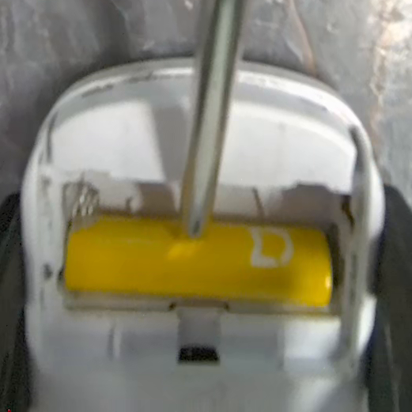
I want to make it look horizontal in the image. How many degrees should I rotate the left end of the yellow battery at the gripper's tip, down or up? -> turn it down by 4 degrees
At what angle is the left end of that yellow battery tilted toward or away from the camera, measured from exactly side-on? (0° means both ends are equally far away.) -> toward by 5 degrees
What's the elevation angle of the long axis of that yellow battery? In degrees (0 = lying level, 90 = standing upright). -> 0 degrees
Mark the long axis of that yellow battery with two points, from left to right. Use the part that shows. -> (x=65, y=253) and (x=332, y=272)
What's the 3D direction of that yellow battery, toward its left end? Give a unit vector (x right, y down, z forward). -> x=-0.99, y=-0.06, z=-0.09
